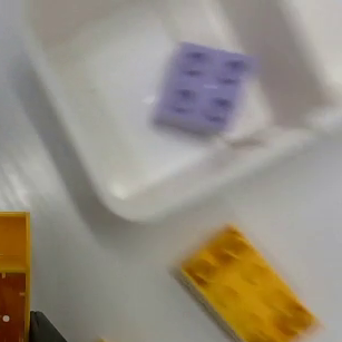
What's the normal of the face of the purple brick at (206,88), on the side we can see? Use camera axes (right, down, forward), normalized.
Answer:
x=0.19, y=-0.01, z=-0.98
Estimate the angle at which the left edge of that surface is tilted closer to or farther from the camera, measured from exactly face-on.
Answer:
closer to the camera by 14°
